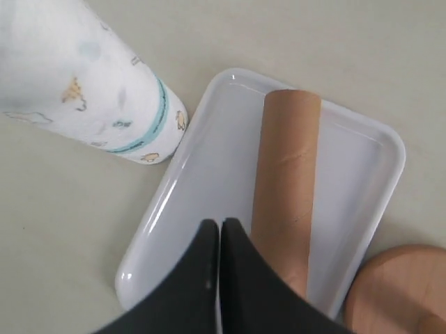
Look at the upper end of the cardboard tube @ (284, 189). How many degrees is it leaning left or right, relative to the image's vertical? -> Right by 3 degrees.
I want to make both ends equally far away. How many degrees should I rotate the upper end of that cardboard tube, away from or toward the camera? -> Turn it toward the camera by 3 degrees.
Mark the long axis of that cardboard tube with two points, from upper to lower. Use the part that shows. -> (289, 90) and (280, 294)
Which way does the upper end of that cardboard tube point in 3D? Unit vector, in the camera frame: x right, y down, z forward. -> (0.07, -0.99, 0.09)
